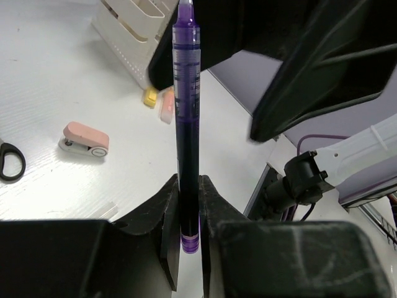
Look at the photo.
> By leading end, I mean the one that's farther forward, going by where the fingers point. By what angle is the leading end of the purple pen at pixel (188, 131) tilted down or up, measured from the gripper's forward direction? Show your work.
Ends: upper (186, 0); lower (190, 253)
Axis, lower to upper (right, down, forward): [0.01, -0.87, -0.49]
Fingers: [0.00, -0.77, 0.64]
Result: 69 deg up
